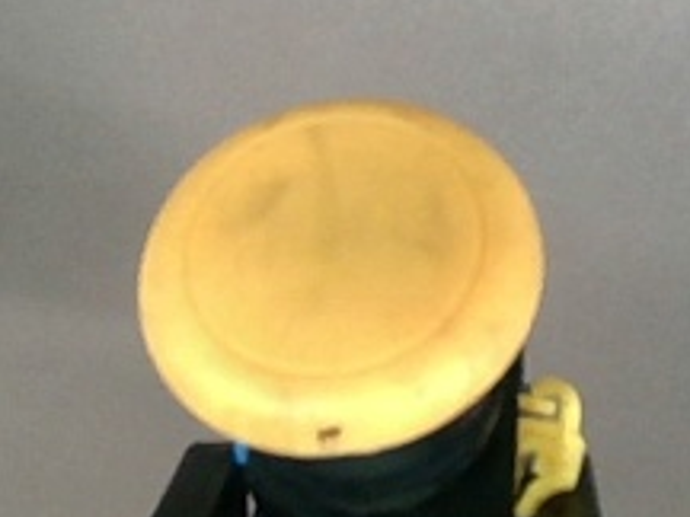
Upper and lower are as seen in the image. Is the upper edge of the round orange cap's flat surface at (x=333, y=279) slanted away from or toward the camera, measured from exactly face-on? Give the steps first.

Normal (right, down, forward): x=-0.04, y=-0.30, z=-0.95
Result: Away from the camera

